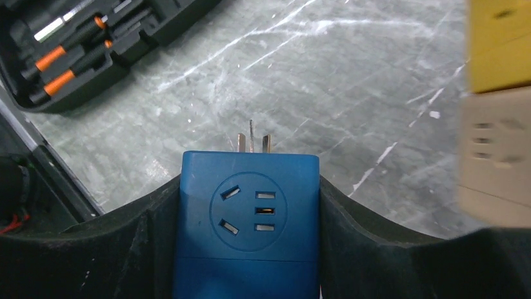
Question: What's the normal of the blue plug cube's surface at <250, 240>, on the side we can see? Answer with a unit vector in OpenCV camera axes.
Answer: x=0.01, y=-0.20, z=-0.98

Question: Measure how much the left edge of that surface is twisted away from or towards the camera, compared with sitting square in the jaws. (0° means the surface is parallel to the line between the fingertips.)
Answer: 0 degrees

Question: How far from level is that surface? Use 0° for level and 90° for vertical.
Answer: 11 degrees

